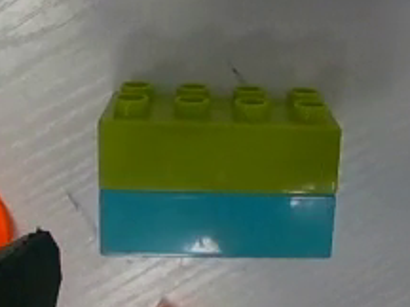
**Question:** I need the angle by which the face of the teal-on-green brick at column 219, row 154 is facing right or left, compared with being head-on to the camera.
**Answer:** right by 1°

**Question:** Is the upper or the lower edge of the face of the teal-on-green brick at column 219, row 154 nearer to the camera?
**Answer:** the upper edge

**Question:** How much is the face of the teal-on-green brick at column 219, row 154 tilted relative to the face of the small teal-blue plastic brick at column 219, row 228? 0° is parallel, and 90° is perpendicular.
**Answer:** 1°

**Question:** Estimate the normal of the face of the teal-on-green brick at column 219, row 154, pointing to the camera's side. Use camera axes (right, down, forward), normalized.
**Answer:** [0.00, 0.29, -0.96]

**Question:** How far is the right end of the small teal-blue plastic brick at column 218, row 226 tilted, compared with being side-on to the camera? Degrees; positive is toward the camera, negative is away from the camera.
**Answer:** -2

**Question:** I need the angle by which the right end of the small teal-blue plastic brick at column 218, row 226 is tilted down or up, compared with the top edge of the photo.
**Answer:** down by 1°

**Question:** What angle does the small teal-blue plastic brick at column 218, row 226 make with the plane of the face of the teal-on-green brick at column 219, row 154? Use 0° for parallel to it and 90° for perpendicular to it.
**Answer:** 0°

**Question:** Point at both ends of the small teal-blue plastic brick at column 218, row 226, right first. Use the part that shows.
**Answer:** column 334, row 229 and column 99, row 223

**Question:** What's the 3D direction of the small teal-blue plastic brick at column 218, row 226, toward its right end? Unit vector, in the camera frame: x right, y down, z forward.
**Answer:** [1.00, 0.03, 0.01]

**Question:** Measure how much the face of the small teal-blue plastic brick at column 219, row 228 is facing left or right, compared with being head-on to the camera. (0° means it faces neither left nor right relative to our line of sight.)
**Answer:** right by 1°

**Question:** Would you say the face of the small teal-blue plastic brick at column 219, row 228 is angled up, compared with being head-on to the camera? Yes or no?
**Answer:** no

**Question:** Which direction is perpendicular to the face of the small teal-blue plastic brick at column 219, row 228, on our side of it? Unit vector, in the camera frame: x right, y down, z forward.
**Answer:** [0.00, 0.30, -0.95]

